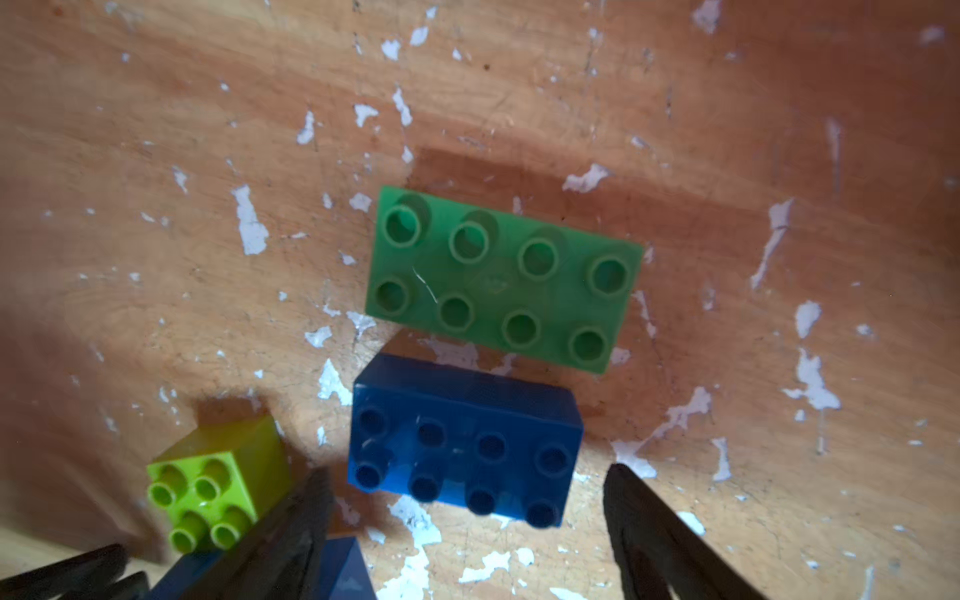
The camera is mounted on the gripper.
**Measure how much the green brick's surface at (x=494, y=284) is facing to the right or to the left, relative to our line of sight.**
2 degrees left.

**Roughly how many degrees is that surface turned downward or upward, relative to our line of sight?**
9 degrees down.

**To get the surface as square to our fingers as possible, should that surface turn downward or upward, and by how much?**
Turn it 15 degrees down.

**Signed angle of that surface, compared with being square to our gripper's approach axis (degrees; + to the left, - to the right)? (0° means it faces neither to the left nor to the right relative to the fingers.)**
6

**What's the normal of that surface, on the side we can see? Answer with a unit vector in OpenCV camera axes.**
x=-0.07, y=0.21, z=-0.98

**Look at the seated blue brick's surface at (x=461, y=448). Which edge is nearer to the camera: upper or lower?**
Upper.

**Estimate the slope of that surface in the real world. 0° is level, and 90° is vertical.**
1 degree.

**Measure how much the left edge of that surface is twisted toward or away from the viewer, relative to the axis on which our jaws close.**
5 degrees away.

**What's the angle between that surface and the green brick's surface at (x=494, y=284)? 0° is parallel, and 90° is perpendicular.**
1 degree.

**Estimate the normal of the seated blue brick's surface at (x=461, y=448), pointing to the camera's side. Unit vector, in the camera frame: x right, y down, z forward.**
x=-0.07, y=0.23, z=-0.97

